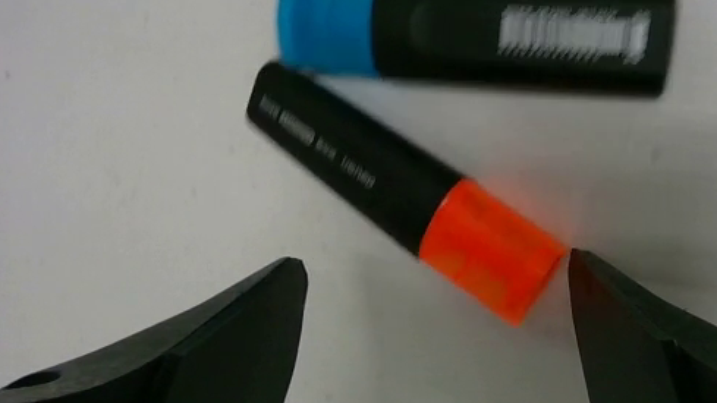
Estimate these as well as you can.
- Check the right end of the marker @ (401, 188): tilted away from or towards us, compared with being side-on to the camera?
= Towards us.
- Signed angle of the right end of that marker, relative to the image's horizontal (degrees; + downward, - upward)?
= 35
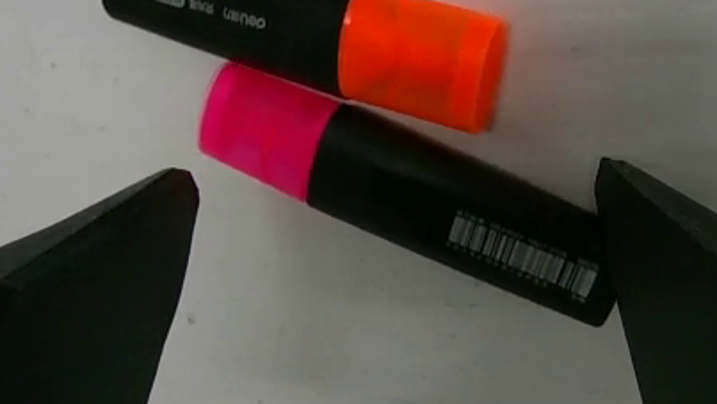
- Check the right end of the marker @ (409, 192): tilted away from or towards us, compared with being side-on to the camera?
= Towards us.
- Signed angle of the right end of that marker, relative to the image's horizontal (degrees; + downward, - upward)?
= 24
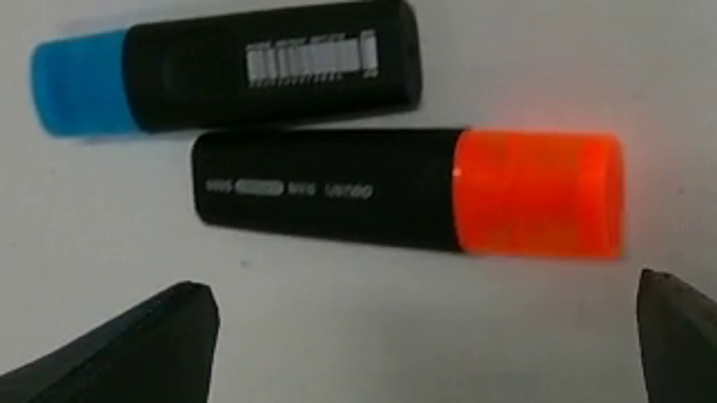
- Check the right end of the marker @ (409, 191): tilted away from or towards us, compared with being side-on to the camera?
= Towards us.
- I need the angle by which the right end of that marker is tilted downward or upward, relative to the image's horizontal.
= Downward by 3 degrees.
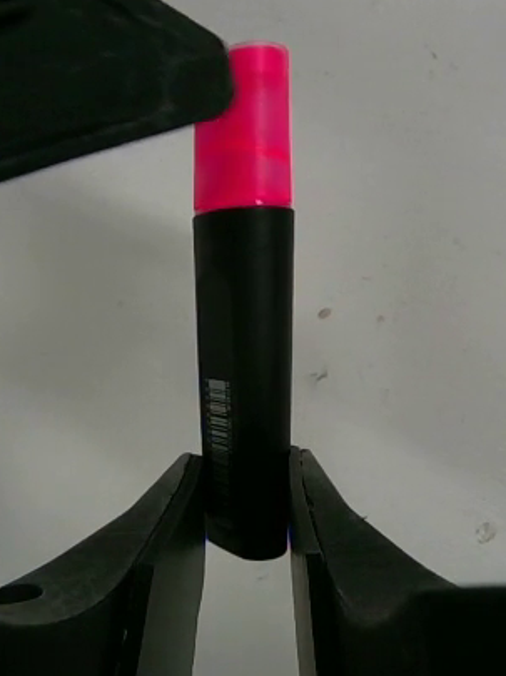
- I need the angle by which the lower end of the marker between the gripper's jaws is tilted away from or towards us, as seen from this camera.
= Away from us by 1 degree.
